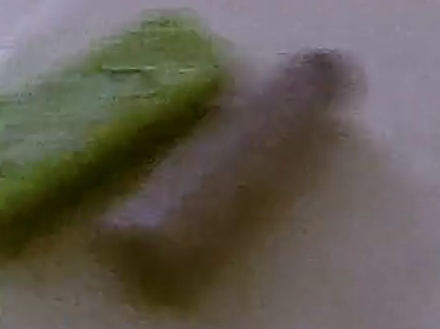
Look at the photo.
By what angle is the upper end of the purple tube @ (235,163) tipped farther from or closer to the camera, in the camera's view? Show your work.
Ends: upper (339,48); lower (130,277)
Axis, lower to upper (right, down, forward): x=0.56, y=-0.61, z=0.57
Result: Farther by 37°.
